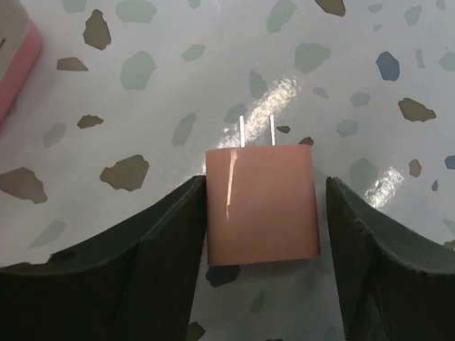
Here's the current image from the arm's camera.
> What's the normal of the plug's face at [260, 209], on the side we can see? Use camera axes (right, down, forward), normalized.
(-0.07, -0.13, -0.99)
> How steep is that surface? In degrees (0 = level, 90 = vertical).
2 degrees
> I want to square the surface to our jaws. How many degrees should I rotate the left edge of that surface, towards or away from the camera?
Turn it away from the camera by 4 degrees
